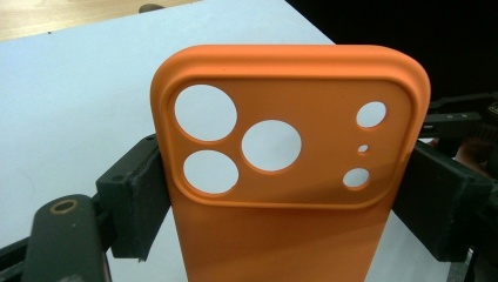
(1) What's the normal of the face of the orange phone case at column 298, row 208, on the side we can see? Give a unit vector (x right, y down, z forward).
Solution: x=-0.03, y=0.44, z=-0.90
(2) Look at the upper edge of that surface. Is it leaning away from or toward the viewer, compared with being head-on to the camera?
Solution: toward
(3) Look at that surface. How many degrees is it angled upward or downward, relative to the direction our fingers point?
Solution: down by 9°
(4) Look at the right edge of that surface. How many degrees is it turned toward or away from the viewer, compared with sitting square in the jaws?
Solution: toward by 2°
